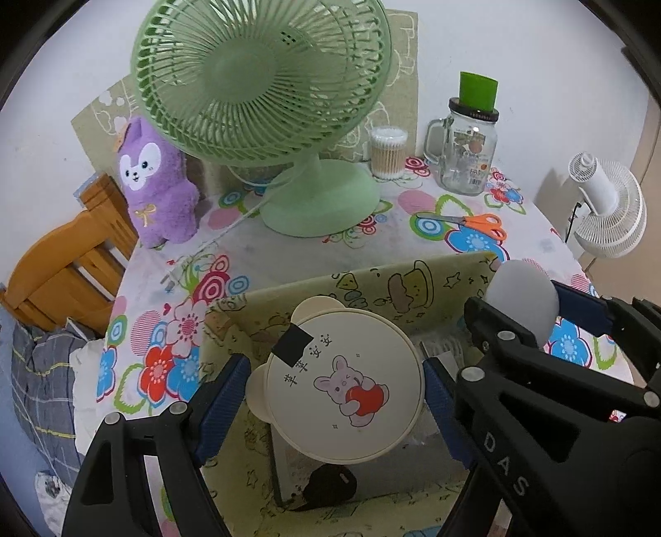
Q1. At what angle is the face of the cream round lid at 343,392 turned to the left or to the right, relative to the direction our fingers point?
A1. 2° left

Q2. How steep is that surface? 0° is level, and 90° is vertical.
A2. 9°

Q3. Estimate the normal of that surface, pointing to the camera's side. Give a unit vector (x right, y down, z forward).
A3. [-0.02, -0.52, -0.85]

